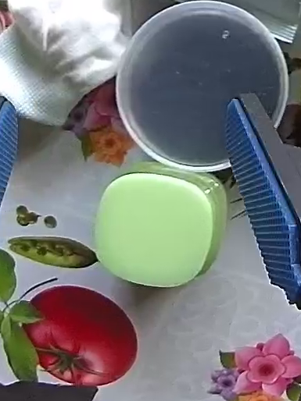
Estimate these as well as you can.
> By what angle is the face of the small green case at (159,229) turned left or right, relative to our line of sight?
11° left.
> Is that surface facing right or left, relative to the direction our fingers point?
Left.
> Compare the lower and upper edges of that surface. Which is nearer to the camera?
Upper.
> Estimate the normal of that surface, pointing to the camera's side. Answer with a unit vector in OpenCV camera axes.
(-0.21, 0.11, -0.97)
